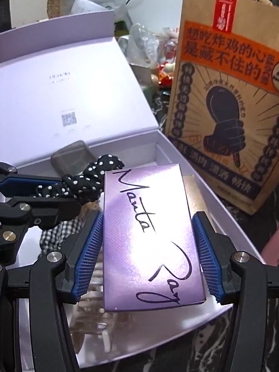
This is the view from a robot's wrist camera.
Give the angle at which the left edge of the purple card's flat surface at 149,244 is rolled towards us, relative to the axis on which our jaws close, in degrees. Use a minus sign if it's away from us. -4
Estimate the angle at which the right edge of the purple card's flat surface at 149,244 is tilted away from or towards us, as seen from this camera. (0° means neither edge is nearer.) towards us by 4°
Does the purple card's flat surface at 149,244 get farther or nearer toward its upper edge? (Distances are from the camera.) farther
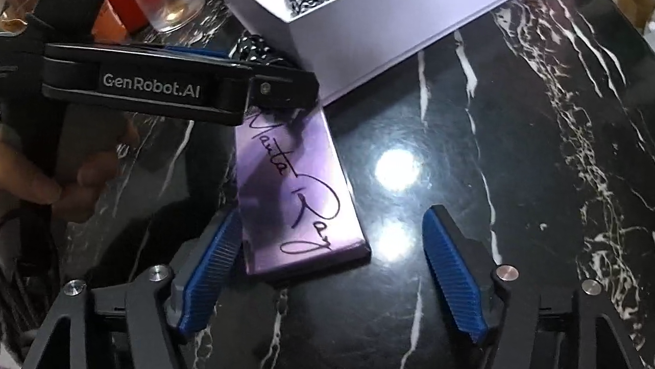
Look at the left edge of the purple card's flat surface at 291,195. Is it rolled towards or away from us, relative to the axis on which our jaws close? away from us
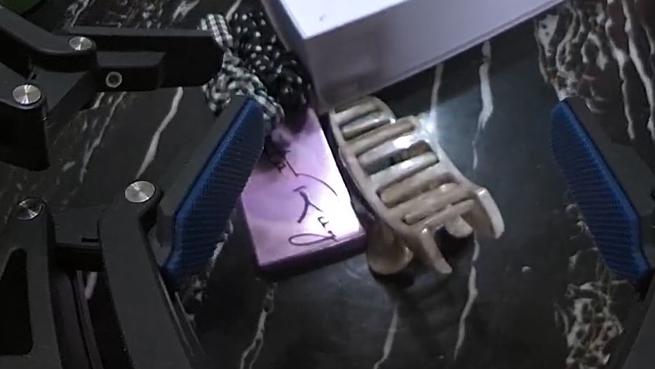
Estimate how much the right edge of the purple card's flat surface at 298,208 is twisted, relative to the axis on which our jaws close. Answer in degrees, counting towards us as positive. 0
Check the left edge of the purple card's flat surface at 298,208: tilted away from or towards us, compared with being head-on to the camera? away from us
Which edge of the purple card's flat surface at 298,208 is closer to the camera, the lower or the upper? the lower edge
